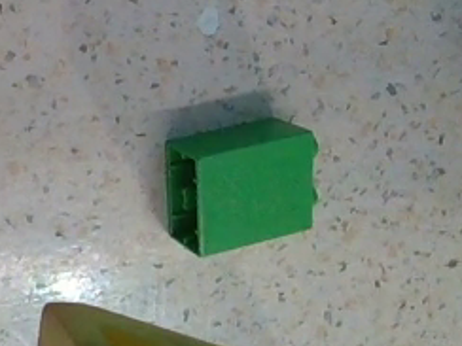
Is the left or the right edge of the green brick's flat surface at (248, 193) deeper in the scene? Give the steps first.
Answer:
Normal (right, down, forward): (0.59, 0.30, -0.75)
Result: The right edge
